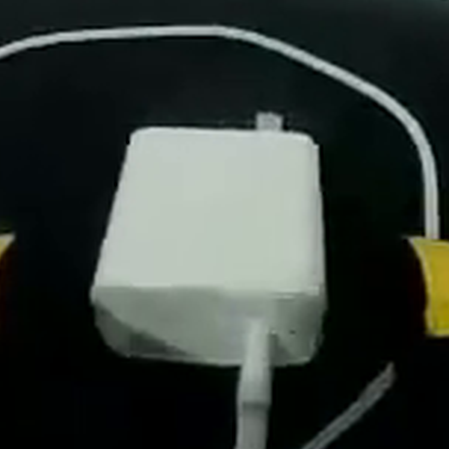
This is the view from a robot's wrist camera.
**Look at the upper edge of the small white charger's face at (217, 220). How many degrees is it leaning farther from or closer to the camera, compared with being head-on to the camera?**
farther from the camera by 36°

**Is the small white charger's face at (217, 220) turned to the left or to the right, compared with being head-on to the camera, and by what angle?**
to the left by 2°

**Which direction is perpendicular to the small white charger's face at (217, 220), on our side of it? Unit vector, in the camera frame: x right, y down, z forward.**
(-0.02, -0.58, -0.82)

